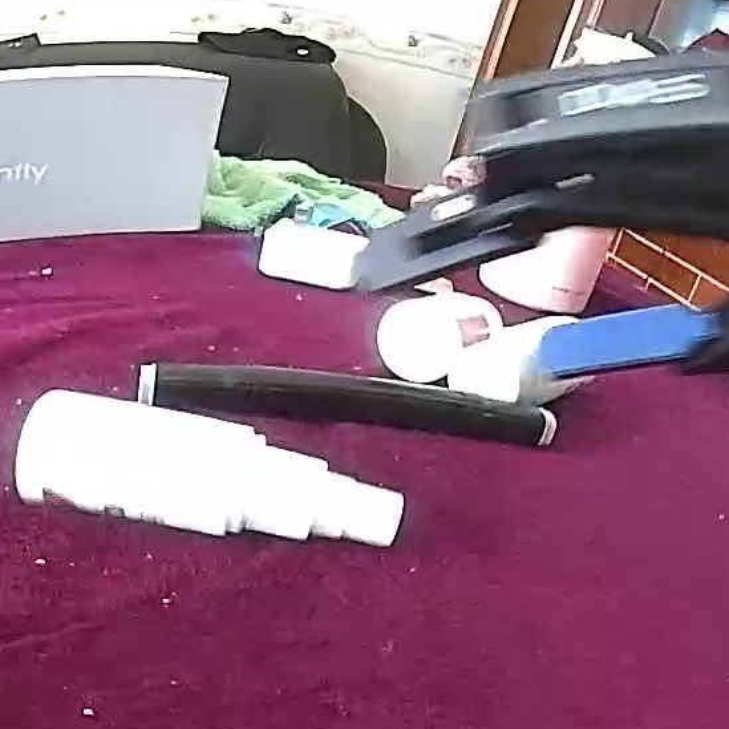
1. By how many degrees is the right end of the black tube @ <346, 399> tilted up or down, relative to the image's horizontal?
6° down.
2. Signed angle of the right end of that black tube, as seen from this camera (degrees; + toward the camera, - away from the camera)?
-13
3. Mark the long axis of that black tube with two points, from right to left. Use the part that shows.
<554, 432> and <137, 385>
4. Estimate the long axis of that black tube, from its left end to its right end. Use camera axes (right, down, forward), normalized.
x=0.96, y=0.13, z=0.23
